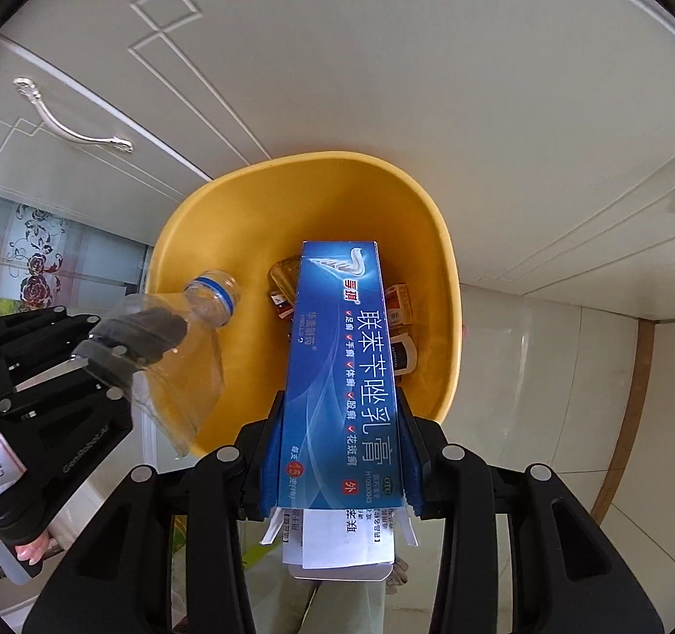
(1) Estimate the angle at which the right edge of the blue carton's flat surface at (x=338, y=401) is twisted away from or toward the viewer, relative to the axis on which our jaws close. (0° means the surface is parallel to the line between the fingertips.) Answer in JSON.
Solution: {"direction": "away", "degrees": 2}
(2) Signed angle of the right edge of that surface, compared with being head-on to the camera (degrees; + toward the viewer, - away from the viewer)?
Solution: -1
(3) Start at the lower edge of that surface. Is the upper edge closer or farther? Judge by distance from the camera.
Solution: Farther.
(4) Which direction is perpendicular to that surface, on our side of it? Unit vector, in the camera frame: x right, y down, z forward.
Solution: (0.02, -0.65, -0.76)
